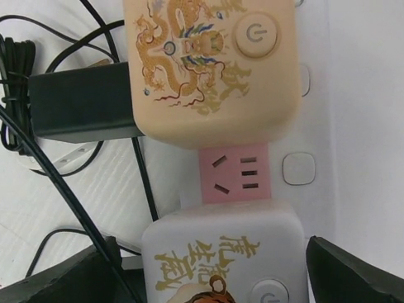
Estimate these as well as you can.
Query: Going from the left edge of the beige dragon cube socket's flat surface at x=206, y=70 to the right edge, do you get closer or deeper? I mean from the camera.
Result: closer
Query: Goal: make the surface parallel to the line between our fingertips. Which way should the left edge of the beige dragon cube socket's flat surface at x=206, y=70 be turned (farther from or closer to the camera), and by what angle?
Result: turn it closer to the camera by 7°
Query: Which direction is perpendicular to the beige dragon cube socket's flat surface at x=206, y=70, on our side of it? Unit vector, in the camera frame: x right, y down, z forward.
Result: x=-0.17, y=-0.02, z=-0.99
